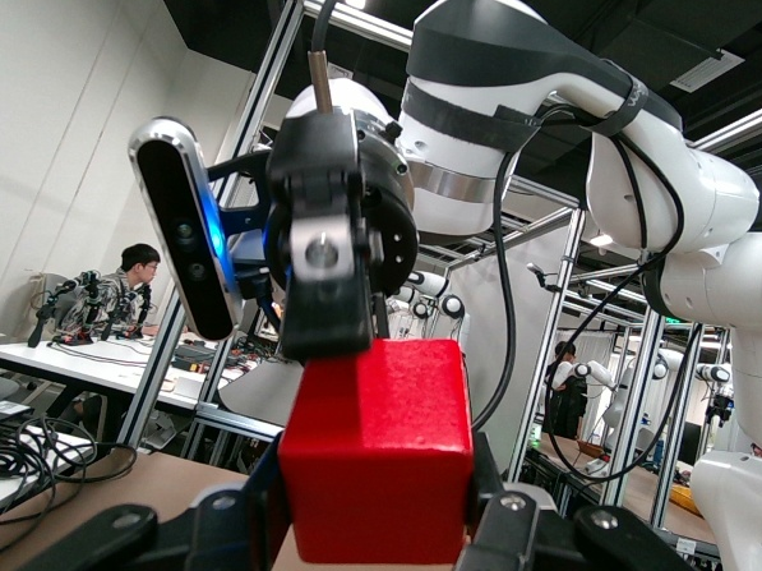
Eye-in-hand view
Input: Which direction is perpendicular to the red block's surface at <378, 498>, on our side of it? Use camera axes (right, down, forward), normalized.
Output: (-0.06, 0.46, -0.89)
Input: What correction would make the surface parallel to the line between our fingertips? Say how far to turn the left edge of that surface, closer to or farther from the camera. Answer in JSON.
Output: {"turn": "closer", "degrees": 1}
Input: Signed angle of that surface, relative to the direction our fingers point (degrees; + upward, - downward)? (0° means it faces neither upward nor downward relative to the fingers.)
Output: -20
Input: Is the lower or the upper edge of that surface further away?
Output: Lower
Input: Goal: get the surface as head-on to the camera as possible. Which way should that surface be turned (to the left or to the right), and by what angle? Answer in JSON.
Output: {"turn": "right", "degrees": 5}
